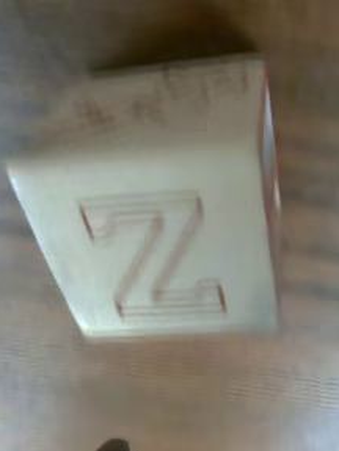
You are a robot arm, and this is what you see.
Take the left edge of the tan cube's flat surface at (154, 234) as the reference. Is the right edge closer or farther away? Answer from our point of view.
Closer.
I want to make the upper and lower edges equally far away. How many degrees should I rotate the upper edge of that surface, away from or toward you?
Turn it away from me by 35°.
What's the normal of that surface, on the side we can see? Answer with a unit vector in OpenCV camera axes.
[-0.15, 0.55, -0.82]
